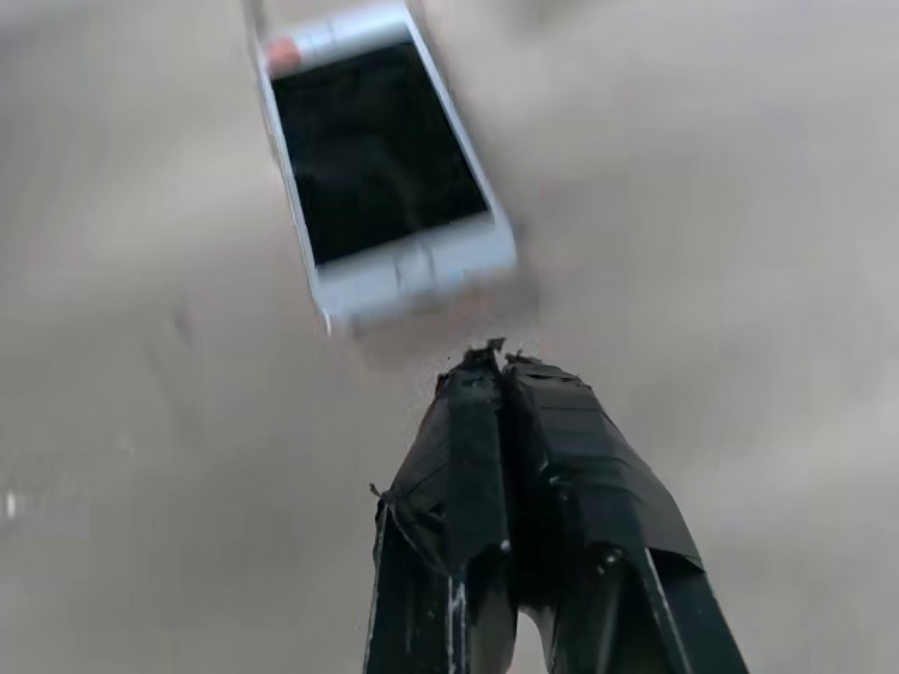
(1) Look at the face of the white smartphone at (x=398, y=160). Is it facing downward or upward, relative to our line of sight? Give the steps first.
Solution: Normal (right, down, forward): [-0.04, -0.34, -0.94]
Result: Upward
